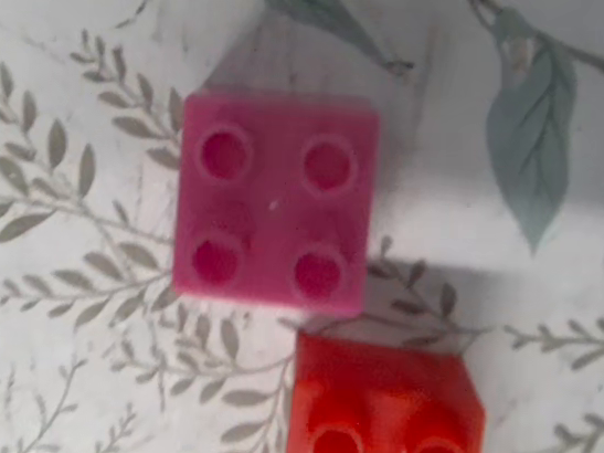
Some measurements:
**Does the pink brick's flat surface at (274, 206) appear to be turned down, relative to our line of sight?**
yep

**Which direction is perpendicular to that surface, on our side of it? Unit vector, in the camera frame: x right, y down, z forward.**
(0.01, 0.24, -0.97)

